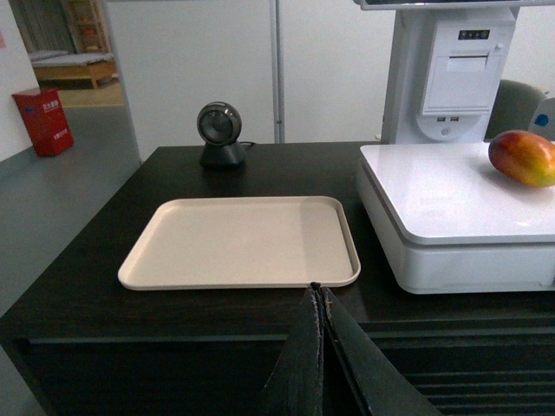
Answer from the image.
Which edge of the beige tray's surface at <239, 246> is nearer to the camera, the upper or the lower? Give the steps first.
Normal (right, down, forward): [-0.05, -0.87, -0.49]
Result: The lower edge
